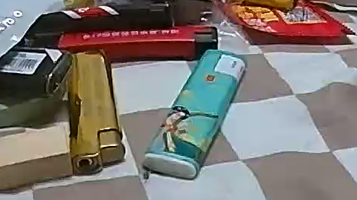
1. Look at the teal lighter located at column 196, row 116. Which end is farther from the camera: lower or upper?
Upper
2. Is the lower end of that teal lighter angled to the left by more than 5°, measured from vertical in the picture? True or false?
True
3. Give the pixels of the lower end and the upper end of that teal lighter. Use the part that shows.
column 164, row 183 and column 228, row 51
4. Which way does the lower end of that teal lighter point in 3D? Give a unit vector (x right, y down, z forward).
(-0.31, 0.59, -0.75)
